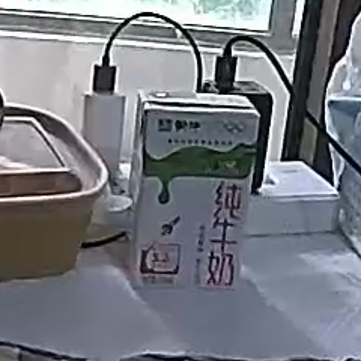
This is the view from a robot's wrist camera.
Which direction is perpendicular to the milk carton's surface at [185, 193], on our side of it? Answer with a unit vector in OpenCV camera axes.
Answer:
(0.13, 0.33, -0.93)
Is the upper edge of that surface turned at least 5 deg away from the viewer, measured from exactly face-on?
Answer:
no
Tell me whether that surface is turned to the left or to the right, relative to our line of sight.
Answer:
right
